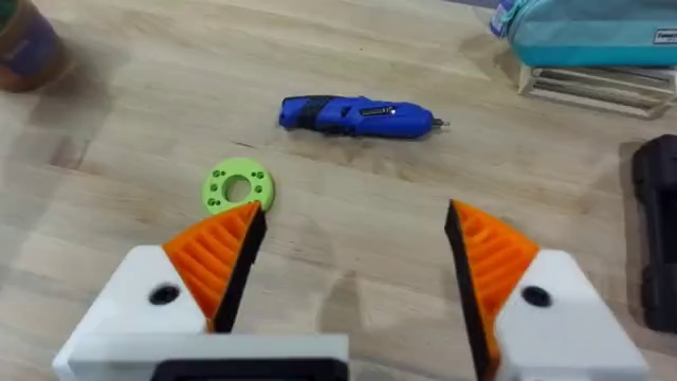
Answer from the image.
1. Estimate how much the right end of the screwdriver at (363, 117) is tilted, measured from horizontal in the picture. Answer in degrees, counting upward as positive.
-5
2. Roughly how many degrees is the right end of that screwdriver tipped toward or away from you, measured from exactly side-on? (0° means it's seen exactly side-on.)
Toward me by 7°
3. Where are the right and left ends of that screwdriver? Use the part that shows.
(447, 124) and (279, 110)
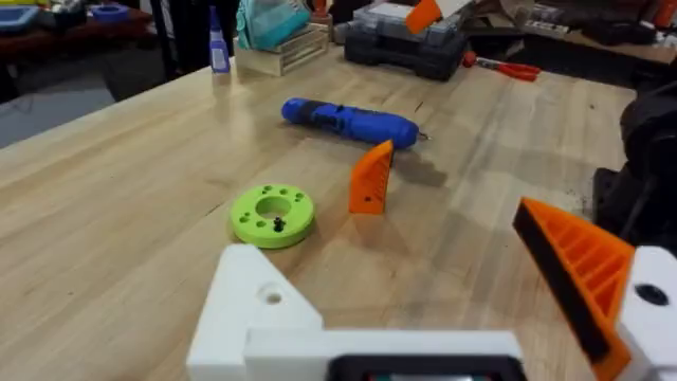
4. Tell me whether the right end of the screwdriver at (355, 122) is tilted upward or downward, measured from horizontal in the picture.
Downward
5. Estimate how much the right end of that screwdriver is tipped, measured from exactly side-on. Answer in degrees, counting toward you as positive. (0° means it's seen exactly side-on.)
18
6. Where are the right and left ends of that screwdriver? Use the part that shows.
(428, 137) and (282, 107)
